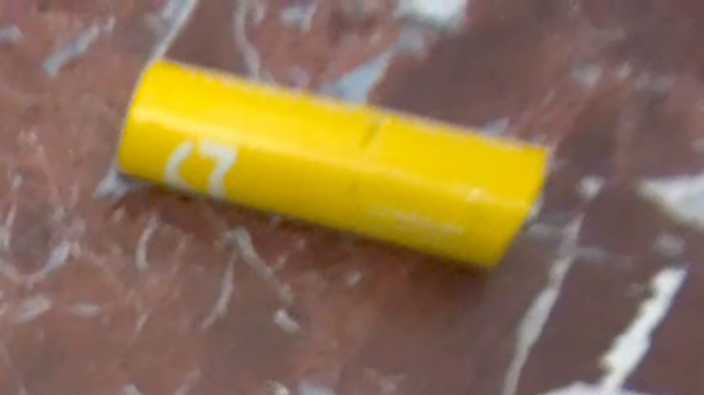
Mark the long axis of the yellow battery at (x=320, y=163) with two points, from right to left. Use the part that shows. (x=530, y=213) and (x=127, y=117)
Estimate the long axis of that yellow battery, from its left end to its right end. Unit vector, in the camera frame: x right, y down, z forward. x=0.94, y=0.33, z=0.01
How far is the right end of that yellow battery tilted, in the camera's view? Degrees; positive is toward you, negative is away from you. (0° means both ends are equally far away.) 1
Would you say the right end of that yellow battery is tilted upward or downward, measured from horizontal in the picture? downward
